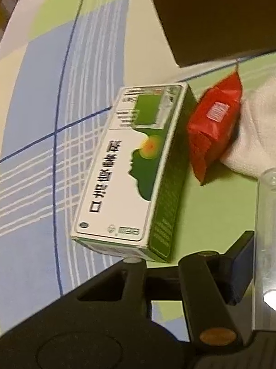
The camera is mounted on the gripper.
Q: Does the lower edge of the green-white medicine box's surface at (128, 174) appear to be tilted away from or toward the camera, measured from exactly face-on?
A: toward
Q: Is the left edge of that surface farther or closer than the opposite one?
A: farther
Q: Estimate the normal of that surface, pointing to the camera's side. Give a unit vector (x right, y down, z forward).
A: [-0.42, -0.45, -0.79]
